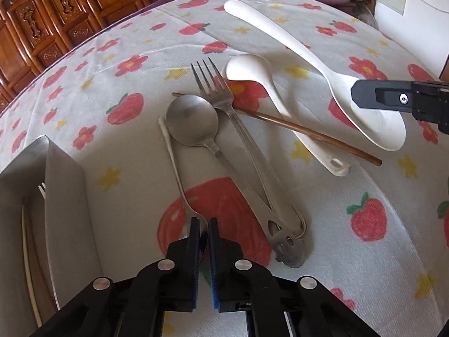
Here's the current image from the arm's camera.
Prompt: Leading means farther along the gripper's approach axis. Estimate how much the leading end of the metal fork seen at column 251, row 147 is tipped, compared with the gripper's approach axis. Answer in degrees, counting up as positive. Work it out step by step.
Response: Ends: upper column 197, row 60; lower column 298, row 238
Axis, lower to upper (right, down, forward): (-0.38, -0.82, 0.43)
Fingers: (-0.11, -0.25, 0.96)
Result: 46

